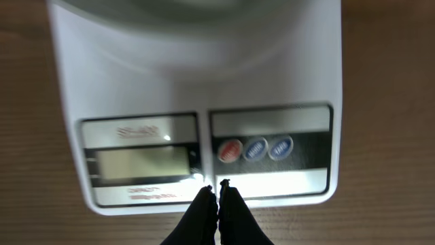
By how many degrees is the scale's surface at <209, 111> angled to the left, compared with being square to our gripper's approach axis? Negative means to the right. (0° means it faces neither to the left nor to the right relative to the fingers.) -1
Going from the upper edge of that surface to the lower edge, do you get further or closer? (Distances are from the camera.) Further
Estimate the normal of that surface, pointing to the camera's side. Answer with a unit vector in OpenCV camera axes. [0.00, 0.20, -0.98]
